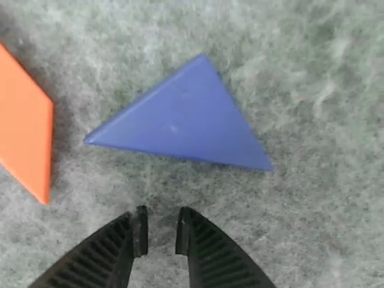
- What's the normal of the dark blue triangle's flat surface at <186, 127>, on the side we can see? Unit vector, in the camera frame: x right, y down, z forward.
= x=0.17, y=0.18, z=-0.97
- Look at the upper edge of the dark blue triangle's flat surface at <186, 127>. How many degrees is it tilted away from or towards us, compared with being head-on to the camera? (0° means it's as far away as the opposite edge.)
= 7 deg towards
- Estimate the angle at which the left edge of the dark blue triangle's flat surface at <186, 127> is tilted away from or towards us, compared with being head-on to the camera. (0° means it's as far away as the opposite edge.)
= 9 deg towards
